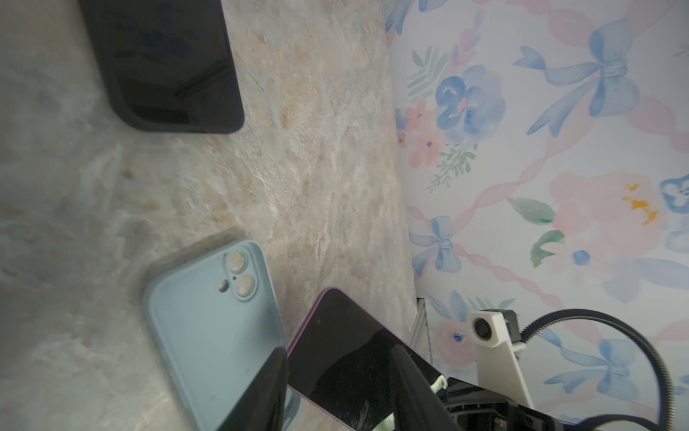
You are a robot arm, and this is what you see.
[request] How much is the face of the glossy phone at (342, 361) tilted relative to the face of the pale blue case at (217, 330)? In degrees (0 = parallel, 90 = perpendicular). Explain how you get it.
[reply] Normal (right, down, forward): x=0.42, y=-0.19, z=-0.89
Other normal: x=0.88, y=-0.06, z=-0.48
Result: 36°.
